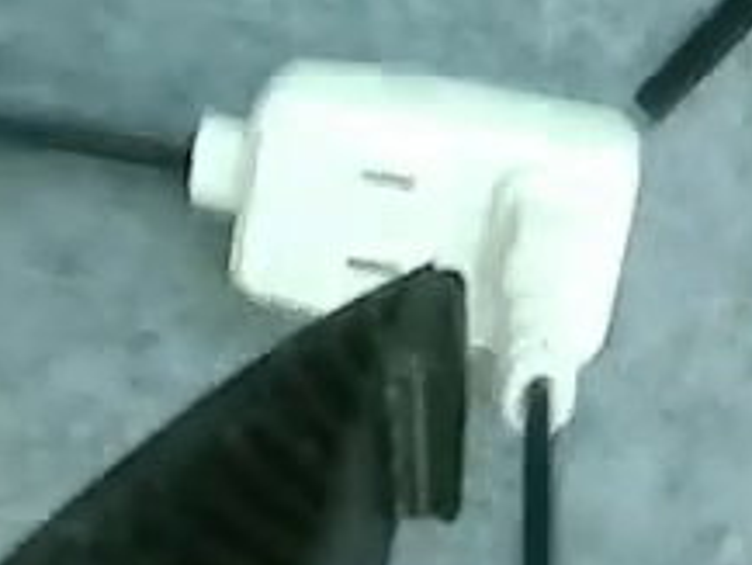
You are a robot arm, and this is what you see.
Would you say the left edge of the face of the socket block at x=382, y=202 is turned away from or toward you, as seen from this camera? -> away
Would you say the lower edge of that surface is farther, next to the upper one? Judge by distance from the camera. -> yep
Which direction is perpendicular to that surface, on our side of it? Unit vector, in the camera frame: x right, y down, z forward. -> [-0.19, 0.40, -0.89]
